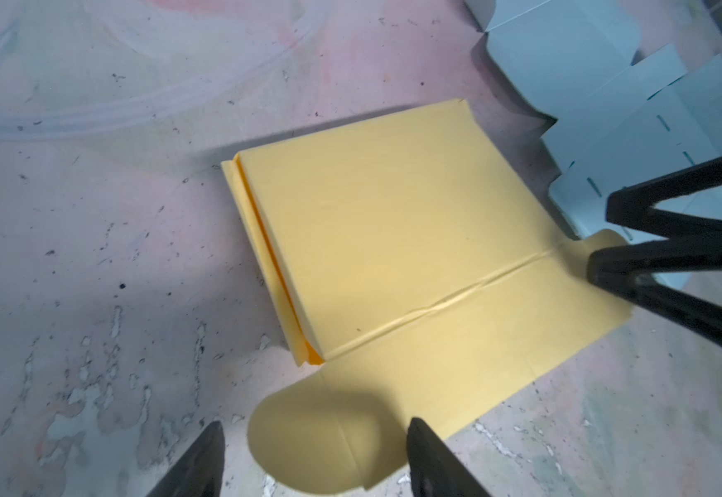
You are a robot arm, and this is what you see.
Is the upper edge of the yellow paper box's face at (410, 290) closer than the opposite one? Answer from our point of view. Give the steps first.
Normal (right, down, forward): [0.26, -0.50, -0.83]
Result: nope
